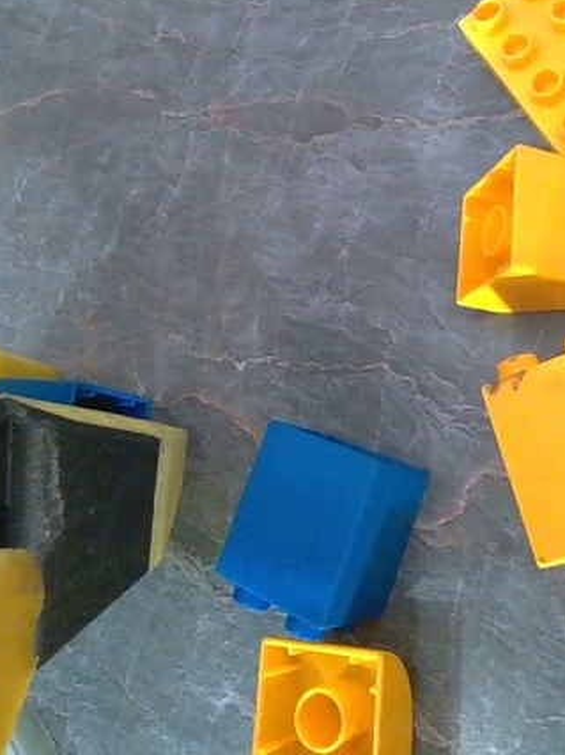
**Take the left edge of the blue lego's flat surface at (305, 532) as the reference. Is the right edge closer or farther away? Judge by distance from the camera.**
closer

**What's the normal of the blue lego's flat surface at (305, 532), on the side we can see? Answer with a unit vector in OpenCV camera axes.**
[-0.52, -0.20, -0.83]

